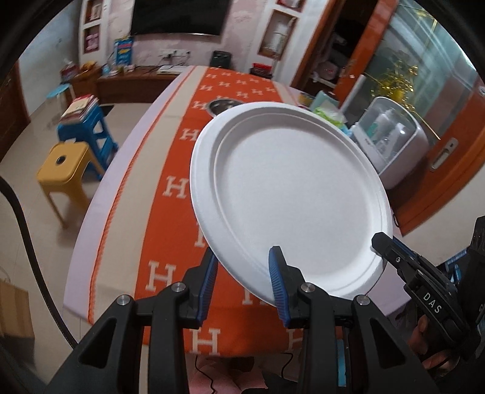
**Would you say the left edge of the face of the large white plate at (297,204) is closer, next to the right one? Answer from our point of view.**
Yes.

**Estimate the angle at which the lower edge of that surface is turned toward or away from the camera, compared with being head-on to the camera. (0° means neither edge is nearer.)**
Toward the camera by 28°.

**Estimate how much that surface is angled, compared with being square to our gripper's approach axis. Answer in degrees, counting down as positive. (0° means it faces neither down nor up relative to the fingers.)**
-41

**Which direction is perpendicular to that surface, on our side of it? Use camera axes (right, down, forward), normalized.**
[0.23, -0.45, -0.86]

